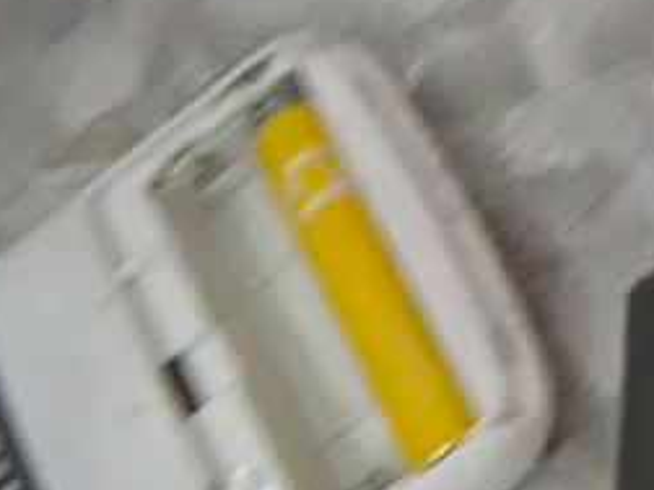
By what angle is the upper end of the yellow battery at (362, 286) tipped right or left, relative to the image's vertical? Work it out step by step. Ends: upper (274, 112); lower (447, 455)
Result: 27 deg left.
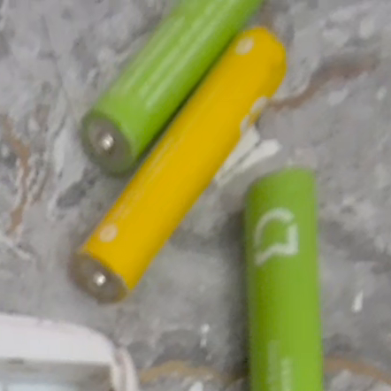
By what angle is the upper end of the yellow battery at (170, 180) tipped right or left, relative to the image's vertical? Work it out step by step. Ends: upper (274, 35); lower (88, 294)
Result: 36 deg right.
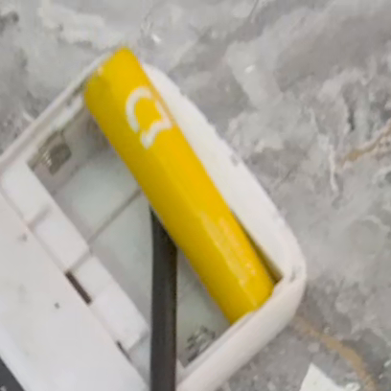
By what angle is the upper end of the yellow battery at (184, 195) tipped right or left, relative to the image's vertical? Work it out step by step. Ends: upper (102, 64); lower (255, 309)
Result: 32 deg left.
